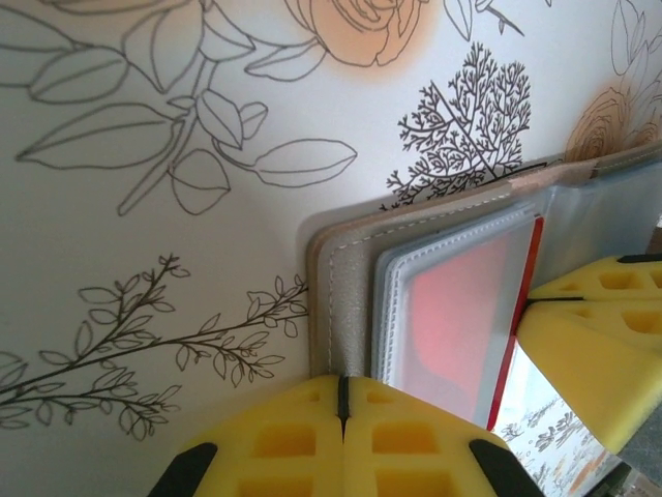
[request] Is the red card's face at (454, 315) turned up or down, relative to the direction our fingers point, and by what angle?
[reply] 1 degree down.
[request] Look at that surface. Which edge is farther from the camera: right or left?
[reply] Right.
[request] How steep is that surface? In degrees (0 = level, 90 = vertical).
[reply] 1 degree.
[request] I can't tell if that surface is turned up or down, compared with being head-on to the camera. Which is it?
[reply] Down.
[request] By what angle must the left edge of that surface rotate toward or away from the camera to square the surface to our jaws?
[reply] Turn it 36 degrees away from the camera.
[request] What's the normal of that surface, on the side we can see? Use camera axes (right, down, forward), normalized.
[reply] x=0.57, y=0.36, z=-0.74
